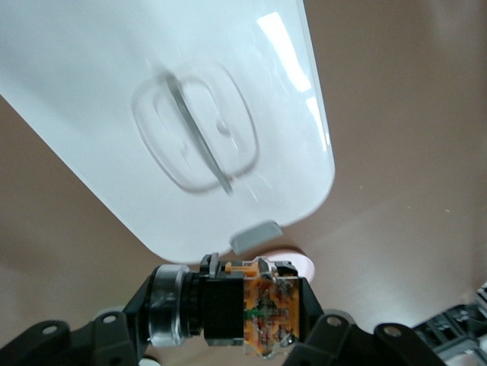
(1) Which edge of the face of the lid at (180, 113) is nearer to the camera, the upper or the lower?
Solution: Upper
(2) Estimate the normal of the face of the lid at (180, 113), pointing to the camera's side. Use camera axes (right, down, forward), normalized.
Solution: [0.22, 0.57, -0.79]
